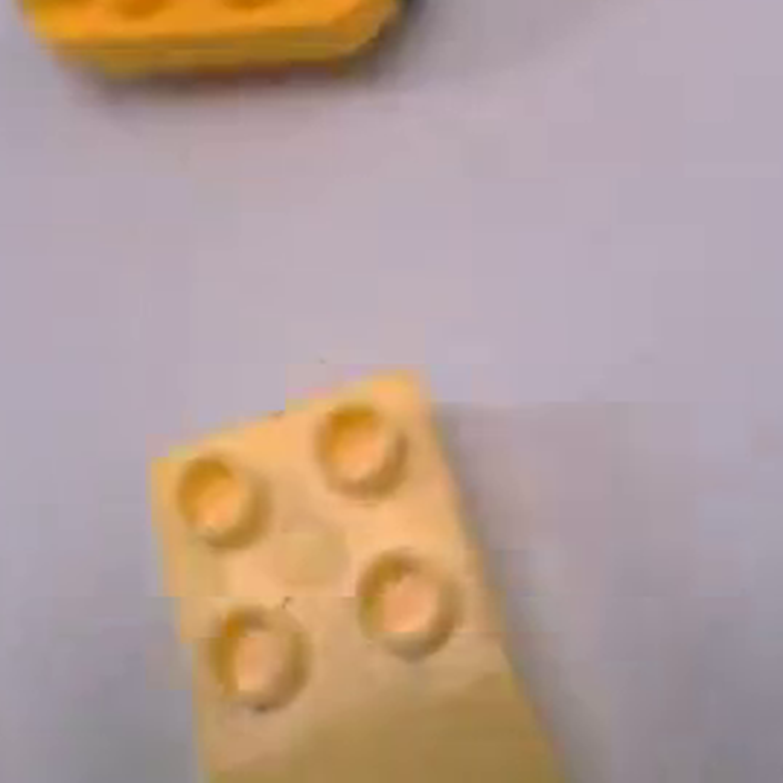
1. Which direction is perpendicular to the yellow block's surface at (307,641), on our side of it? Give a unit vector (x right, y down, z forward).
(-0.14, -0.24, -0.96)
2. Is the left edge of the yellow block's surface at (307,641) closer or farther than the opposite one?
Farther
